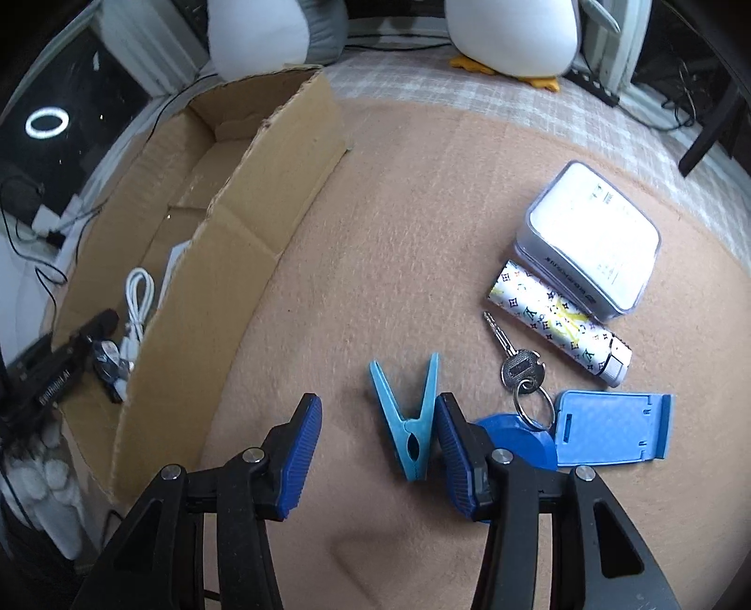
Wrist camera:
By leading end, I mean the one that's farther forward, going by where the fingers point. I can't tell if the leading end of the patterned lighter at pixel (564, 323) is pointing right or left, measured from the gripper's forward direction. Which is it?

Left

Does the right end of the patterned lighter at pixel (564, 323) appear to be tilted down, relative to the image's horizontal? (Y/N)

Y

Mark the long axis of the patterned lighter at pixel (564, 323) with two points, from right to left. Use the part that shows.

(627, 373) and (497, 278)

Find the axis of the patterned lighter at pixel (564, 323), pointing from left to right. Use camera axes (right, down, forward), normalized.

x=0.79, y=0.52, z=-0.33

